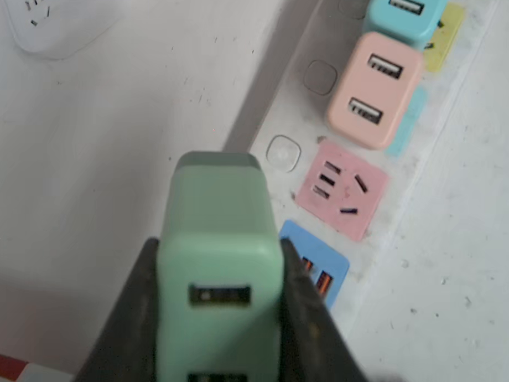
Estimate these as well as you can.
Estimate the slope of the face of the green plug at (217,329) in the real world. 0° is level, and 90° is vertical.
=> 26 degrees
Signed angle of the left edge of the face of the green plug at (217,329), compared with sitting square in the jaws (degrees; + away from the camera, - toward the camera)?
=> 1
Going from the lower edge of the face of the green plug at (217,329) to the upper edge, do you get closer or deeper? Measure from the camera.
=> Closer
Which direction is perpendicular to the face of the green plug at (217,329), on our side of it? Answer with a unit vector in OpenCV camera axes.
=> [0.09, 0.43, -0.90]
